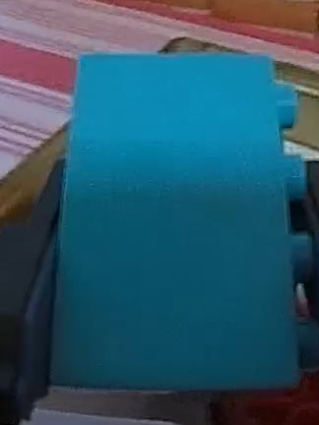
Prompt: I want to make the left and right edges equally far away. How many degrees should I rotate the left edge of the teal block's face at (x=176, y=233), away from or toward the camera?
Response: 0 deg.

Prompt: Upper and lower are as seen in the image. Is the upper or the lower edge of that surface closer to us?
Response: Lower.

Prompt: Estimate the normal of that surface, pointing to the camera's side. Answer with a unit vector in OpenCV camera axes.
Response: (-0.03, -0.35, -0.94)

